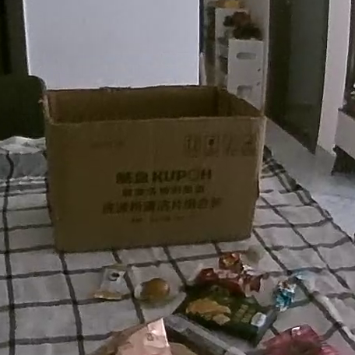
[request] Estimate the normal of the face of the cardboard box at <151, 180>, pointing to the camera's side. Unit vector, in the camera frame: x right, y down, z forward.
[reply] (0.25, 0.42, -0.87)
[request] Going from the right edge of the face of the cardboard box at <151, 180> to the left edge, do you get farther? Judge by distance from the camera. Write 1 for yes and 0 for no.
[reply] 0
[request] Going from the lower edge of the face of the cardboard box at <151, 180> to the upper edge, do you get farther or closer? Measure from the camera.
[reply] closer
